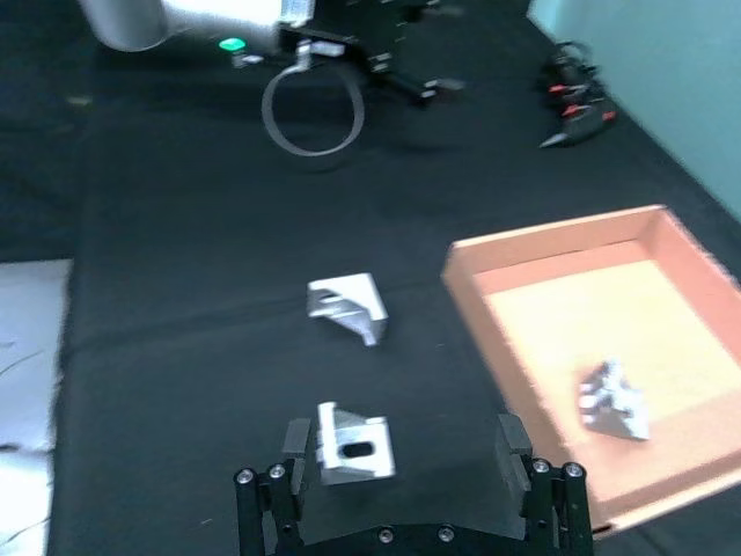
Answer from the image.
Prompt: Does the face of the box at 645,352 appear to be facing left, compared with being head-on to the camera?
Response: Nope.

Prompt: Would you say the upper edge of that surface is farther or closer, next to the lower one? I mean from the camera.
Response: Farther.

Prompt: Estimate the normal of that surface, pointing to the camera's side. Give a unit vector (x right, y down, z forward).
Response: (0.13, -0.60, -0.79)

